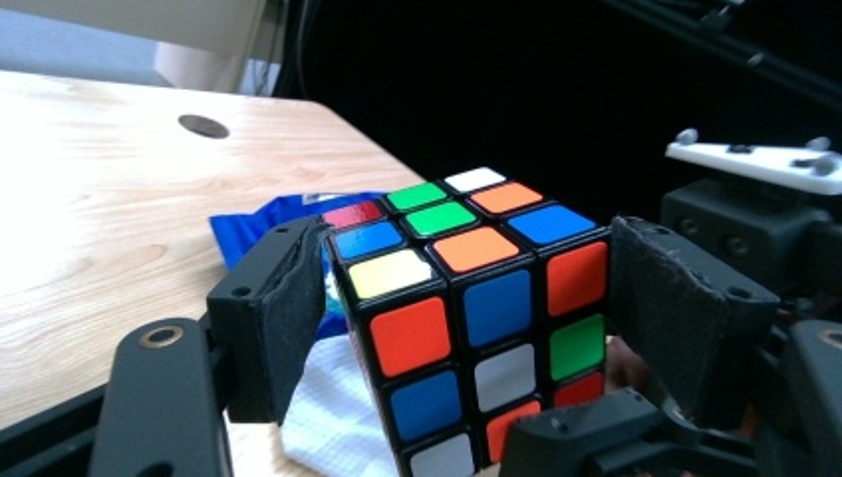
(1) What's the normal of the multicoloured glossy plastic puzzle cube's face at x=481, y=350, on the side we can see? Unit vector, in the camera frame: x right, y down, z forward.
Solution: x=0.29, y=0.29, z=-0.91
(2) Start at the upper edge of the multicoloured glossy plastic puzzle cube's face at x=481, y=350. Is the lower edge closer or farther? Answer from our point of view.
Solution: farther
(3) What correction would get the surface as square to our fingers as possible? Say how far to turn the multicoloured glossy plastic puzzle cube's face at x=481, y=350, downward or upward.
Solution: 0°
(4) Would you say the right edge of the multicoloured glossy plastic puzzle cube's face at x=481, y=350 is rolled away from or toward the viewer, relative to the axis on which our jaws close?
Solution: away
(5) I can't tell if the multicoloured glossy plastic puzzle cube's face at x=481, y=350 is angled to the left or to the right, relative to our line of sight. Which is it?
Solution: right
